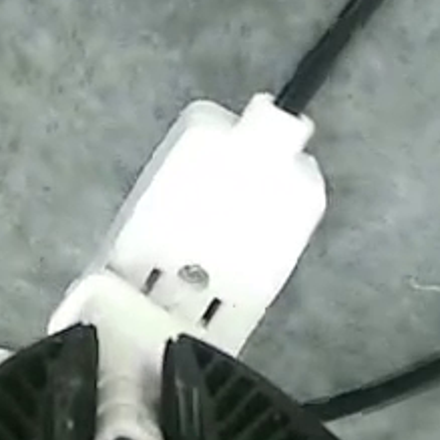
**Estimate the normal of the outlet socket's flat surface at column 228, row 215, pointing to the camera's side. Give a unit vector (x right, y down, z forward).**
(0.12, 0.19, -0.97)

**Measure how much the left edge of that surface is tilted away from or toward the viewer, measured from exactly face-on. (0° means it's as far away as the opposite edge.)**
Toward the viewer by 8°.

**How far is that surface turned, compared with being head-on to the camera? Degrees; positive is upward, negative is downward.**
-11

